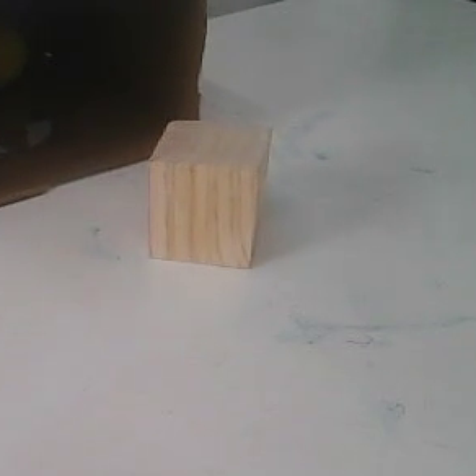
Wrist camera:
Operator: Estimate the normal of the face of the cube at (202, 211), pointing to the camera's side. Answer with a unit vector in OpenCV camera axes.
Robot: [-0.11, 0.41, -0.91]
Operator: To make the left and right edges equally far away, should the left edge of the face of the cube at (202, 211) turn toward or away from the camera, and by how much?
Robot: Turn it 9° toward the camera
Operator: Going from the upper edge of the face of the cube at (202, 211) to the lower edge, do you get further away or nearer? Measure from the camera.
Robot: Further away
